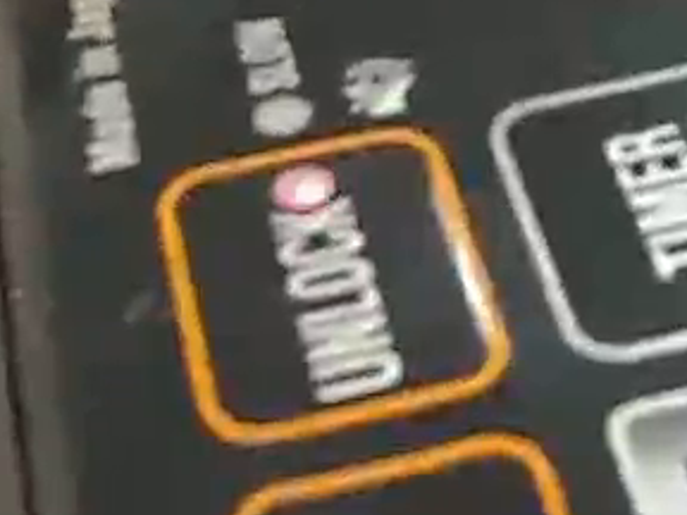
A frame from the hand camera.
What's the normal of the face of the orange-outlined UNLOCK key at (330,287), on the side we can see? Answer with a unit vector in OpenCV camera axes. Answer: (-0.15, -0.65, -0.75)
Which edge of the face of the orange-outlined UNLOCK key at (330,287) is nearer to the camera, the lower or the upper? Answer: the lower edge
